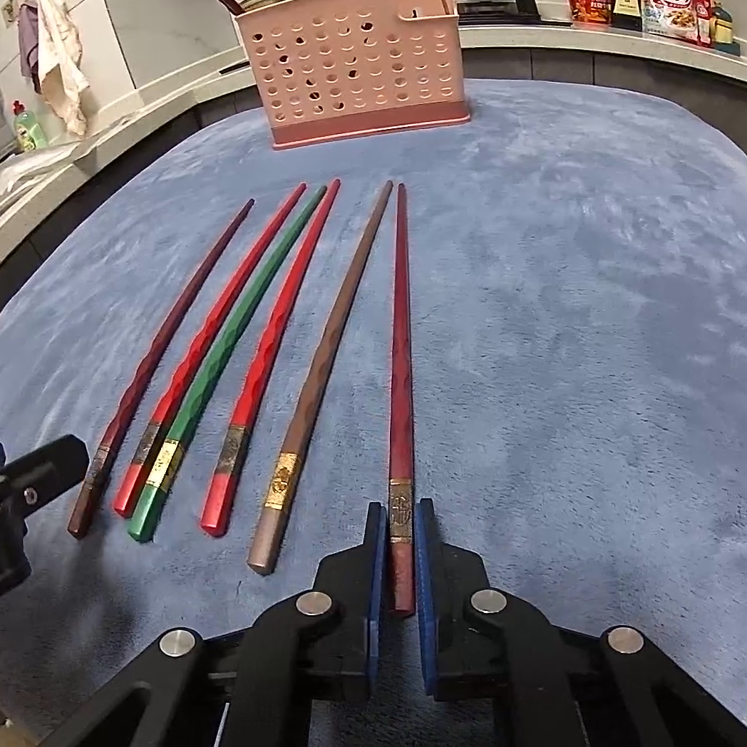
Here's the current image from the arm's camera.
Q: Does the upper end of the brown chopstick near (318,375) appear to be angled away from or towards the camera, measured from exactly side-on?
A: Away from the camera.
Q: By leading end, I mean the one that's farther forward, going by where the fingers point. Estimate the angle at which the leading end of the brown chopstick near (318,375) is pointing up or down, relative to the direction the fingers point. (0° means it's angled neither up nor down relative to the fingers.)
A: Up by 39°.
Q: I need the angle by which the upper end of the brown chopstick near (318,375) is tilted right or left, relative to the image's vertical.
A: Right by 19°.
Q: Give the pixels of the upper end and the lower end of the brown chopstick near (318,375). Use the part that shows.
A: (391,181) and (258,574)
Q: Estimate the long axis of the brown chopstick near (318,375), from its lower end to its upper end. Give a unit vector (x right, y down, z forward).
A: [0.18, -0.75, 0.64]
